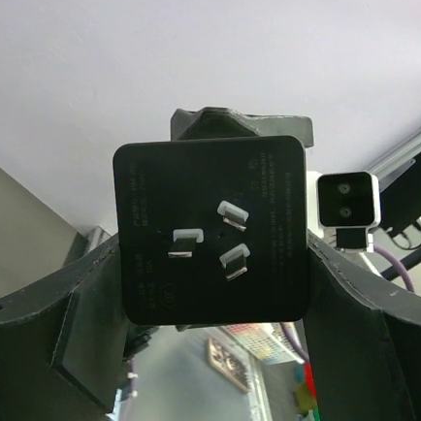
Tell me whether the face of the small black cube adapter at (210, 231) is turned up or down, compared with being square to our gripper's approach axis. Up.
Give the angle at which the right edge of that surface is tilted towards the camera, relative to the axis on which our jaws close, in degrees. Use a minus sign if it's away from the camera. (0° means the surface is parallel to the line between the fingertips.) 1
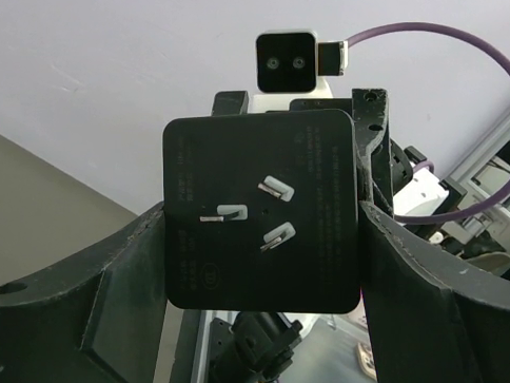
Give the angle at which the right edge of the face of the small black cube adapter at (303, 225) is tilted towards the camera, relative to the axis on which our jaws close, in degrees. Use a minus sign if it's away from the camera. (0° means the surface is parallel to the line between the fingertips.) 8
